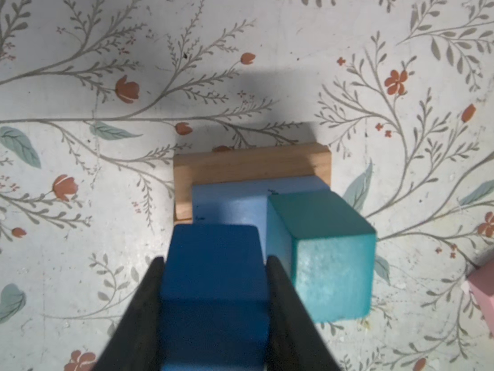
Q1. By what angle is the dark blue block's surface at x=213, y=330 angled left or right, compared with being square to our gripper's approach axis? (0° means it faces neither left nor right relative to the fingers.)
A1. left by 5°

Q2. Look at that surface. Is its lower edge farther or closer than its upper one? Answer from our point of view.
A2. farther

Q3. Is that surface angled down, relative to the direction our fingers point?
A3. no

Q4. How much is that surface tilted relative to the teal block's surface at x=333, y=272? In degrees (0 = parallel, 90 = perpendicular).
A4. 11°

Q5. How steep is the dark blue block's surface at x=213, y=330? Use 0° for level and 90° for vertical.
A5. 12°

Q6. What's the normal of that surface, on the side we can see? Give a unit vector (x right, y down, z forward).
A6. x=0.03, y=0.33, z=-0.94

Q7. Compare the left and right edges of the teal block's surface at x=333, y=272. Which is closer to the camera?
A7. left

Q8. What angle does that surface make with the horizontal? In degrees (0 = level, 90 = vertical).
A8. 1°

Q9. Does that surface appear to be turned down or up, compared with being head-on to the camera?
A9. down

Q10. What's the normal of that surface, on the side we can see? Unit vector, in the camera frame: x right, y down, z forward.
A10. x=0.20, y=0.40, z=-0.90

